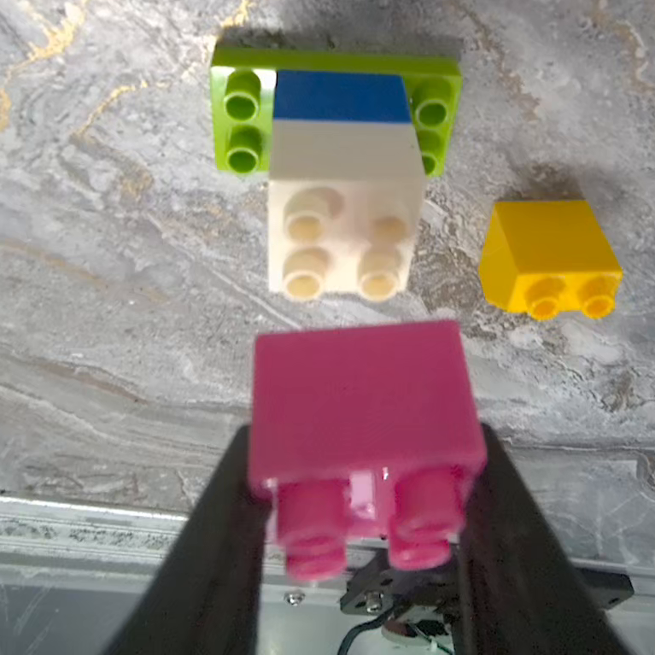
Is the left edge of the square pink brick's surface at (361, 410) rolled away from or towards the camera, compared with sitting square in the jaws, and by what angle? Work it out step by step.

Normal (right, down, forward): x=-0.01, y=-0.50, z=-0.87
Line between the fingertips: x=1.00, y=0.02, z=-0.07
Result: towards by 2°

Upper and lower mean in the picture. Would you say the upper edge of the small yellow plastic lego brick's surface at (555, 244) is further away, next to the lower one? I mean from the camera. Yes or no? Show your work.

Normal (right, down, forward): x=0.01, y=-0.59, z=-0.81
Result: yes

